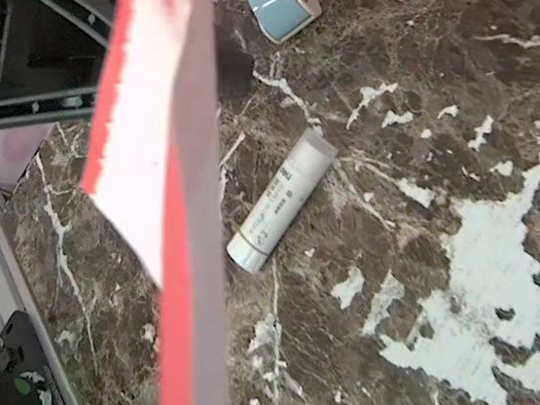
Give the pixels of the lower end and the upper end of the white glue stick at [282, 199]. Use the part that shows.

[240, 266] and [322, 134]

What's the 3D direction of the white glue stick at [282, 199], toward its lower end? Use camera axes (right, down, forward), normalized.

(-0.56, 0.81, 0.17)

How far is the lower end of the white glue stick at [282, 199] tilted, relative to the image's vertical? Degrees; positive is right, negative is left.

-32

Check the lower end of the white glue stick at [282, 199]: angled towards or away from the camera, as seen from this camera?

away

